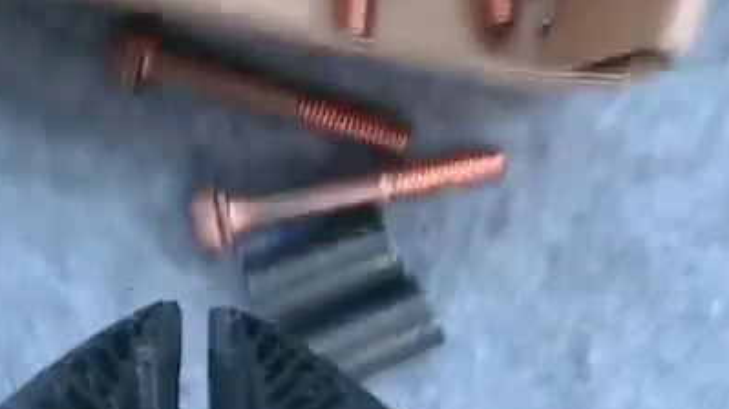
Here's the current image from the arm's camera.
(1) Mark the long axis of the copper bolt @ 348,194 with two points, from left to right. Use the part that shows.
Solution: 193,225 and 507,161
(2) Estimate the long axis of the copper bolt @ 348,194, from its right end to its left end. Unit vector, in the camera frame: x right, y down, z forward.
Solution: (-0.98, 0.20, -0.02)
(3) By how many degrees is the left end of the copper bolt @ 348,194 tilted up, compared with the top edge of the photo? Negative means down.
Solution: -12
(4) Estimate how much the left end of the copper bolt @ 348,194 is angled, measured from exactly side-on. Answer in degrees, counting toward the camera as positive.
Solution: 0
